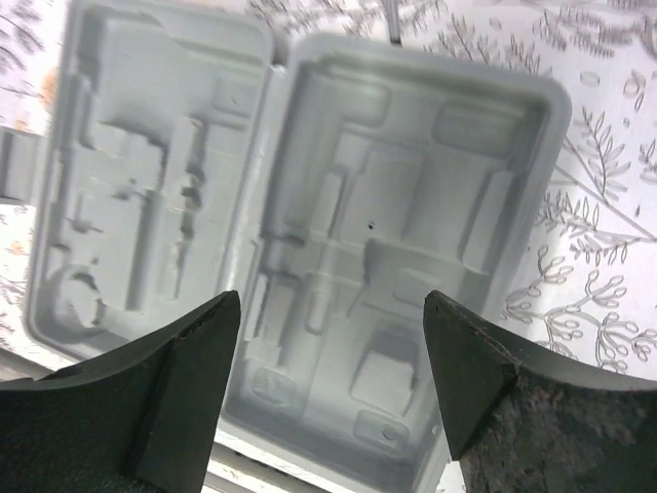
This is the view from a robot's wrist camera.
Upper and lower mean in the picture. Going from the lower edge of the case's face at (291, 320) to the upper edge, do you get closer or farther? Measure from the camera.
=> Closer.
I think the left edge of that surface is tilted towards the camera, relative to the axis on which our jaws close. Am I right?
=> No.
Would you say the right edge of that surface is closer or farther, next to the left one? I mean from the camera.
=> Closer.
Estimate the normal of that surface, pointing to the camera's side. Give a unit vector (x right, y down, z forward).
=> x=-0.26, y=0.08, z=-0.96
